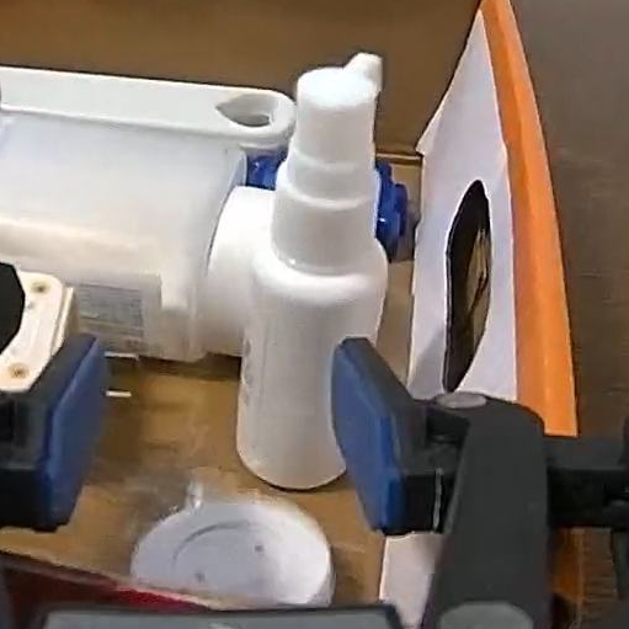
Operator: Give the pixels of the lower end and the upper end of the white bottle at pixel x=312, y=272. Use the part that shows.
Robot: x=270, y=486 and x=350, y=57
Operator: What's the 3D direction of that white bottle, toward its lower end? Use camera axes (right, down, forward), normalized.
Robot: [-0.16, 0.84, 0.52]
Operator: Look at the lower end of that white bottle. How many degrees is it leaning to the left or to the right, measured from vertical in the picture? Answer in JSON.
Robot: {"direction": "left", "degrees": 11}
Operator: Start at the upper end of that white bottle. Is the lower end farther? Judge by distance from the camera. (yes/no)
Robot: Yes.
